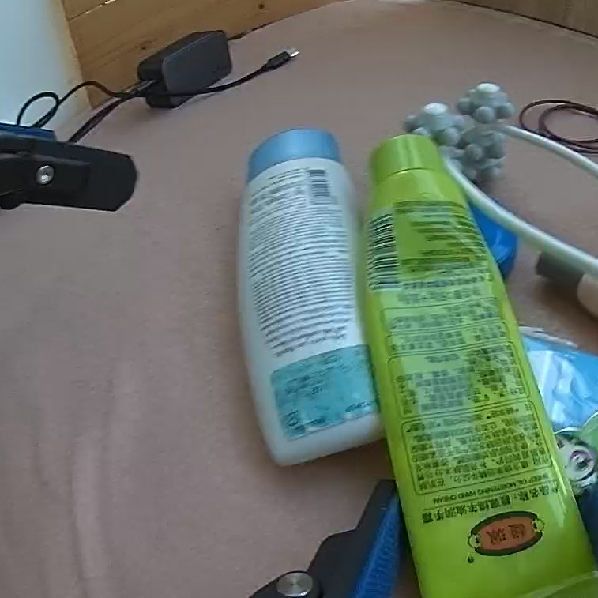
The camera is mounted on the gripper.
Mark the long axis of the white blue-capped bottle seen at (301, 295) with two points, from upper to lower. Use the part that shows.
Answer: (296, 129) and (321, 460)
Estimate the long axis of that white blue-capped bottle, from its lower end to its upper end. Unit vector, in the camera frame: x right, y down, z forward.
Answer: [-0.07, -0.78, 0.62]
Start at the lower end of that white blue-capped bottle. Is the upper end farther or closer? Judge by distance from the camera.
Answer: farther
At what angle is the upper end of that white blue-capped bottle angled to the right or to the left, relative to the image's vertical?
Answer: to the left by 4°
